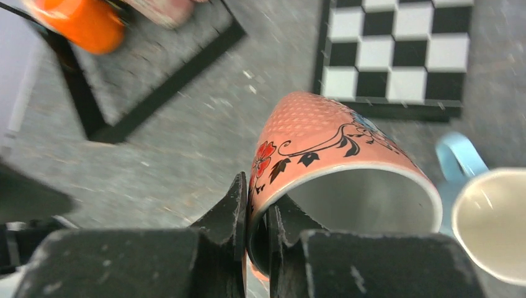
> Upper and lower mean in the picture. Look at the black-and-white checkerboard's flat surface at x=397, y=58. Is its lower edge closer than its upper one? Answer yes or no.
yes
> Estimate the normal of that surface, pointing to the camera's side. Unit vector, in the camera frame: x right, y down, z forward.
(-0.34, -0.08, -0.94)
